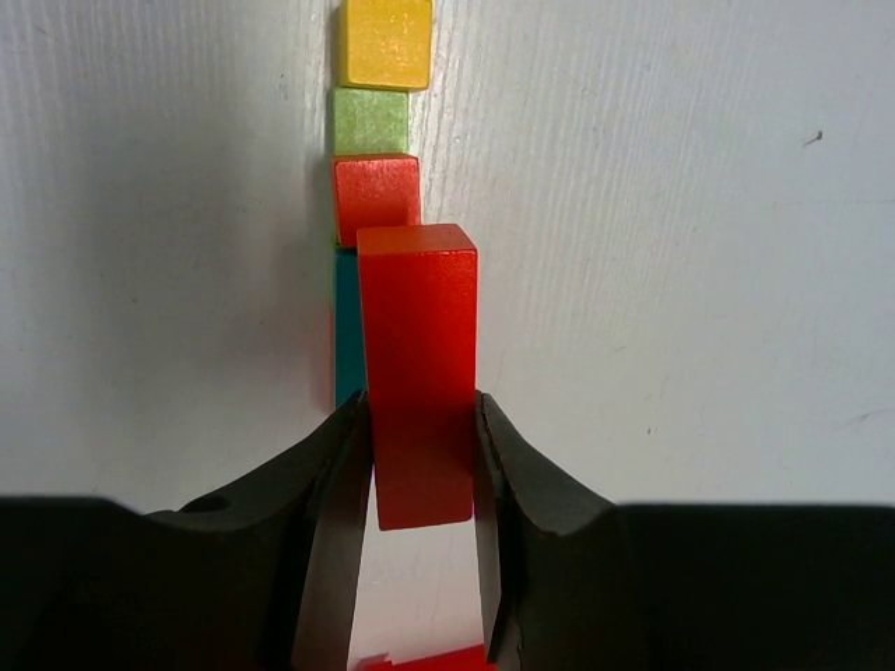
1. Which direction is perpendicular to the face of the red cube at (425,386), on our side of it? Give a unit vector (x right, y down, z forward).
(0.17, 0.38, -0.91)
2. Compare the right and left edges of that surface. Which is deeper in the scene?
The right edge.
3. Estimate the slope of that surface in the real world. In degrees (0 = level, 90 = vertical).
5 degrees.
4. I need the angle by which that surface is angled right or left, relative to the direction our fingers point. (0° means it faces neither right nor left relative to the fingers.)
11 degrees right.
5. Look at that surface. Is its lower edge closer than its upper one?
No.
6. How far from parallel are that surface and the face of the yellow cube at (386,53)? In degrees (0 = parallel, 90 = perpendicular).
6 degrees.
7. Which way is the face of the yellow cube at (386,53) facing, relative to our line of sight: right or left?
Right.
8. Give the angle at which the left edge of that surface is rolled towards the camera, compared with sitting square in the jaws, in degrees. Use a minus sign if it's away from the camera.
15
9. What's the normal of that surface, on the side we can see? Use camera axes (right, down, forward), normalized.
(0.26, 0.34, -0.90)
